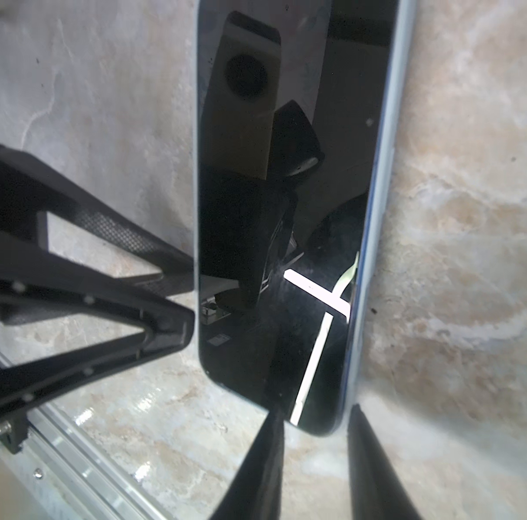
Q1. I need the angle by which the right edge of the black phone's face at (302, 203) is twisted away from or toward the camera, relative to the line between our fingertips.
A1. 23 deg toward

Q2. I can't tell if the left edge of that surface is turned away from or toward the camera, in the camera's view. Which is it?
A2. Away

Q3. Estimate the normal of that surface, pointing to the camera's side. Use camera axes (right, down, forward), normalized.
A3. (-0.53, 0.23, -0.81)

